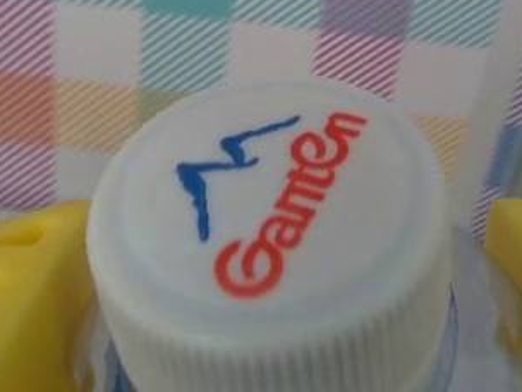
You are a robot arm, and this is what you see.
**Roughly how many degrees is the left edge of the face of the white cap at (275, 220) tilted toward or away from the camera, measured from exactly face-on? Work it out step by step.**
Normal (right, down, forward): x=-0.07, y=-0.62, z=-0.78
Result: 4 degrees away from the camera

